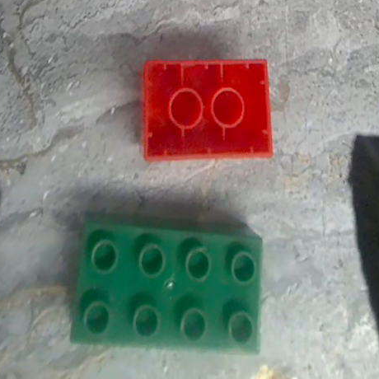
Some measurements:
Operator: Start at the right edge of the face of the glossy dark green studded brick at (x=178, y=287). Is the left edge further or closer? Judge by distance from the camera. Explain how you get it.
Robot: Normal (right, down, forward): [0.15, 0.14, -0.98]
Result: Closer
